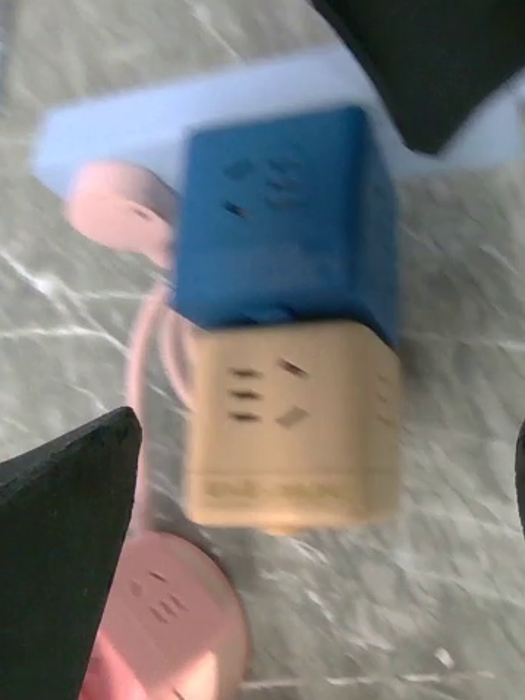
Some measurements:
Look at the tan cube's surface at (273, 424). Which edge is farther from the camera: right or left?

left

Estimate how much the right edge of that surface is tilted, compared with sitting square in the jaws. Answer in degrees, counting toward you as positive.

11

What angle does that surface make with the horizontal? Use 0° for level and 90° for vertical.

18 deg

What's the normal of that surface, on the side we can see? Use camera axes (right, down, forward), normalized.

[-0.33, -0.16, -0.93]

